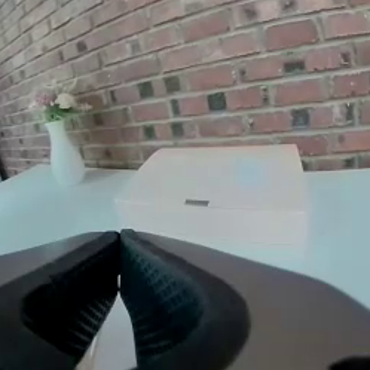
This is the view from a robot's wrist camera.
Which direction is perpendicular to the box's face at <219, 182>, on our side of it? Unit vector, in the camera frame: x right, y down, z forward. (-0.14, -0.85, -0.51)
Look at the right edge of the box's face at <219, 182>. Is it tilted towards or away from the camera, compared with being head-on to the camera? towards the camera
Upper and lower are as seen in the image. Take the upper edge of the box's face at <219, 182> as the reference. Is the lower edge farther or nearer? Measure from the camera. nearer
